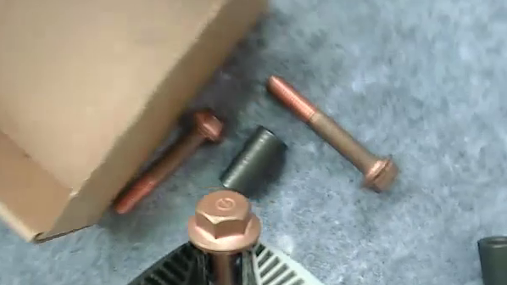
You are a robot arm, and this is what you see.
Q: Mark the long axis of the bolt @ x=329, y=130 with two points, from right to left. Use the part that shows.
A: x=392, y=184 and x=269, y=78
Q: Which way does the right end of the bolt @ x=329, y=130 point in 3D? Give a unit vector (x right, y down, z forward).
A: [0.74, 0.65, -0.16]
